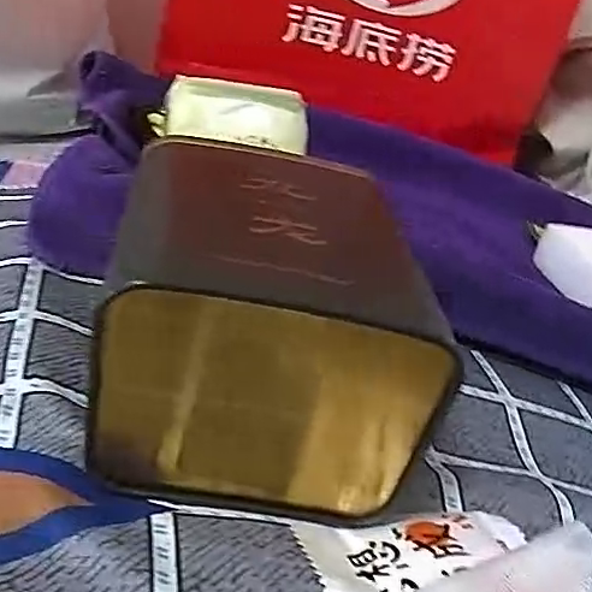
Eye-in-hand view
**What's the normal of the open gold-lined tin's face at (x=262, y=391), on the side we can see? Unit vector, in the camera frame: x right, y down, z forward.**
x=0.06, y=0.49, z=-0.87

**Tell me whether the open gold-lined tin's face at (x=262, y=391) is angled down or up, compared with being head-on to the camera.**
Down

